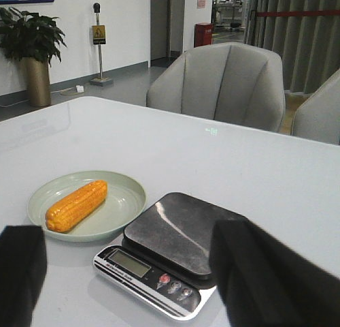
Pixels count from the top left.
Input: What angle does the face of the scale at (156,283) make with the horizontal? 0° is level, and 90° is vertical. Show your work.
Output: Normal (right, down, forward): x=-0.03, y=-0.85, z=-0.52
Up: x=0.03, y=-0.89, z=-0.45
Result: 6°.
